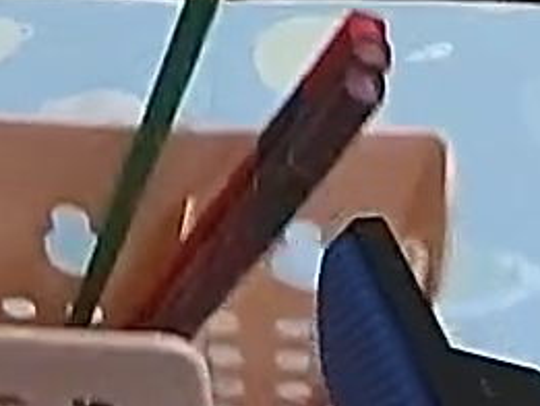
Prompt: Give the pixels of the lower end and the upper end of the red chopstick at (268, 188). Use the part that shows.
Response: (144, 347) and (388, 25)

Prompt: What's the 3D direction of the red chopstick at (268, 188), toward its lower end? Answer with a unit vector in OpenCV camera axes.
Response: x=-0.44, y=0.57, z=0.69

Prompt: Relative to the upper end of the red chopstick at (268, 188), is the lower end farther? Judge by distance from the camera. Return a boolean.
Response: True

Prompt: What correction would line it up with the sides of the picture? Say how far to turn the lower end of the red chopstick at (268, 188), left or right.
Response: Turn it right by 37 degrees

